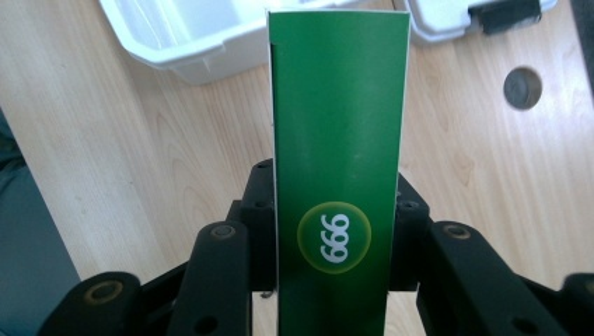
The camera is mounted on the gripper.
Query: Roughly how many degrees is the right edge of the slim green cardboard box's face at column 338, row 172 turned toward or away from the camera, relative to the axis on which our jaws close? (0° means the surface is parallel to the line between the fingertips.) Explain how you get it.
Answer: Normal (right, down, forward): (0.01, 0.25, -0.97)
Line between the fingertips: (1.00, 0.01, 0.01)
Result: 0°
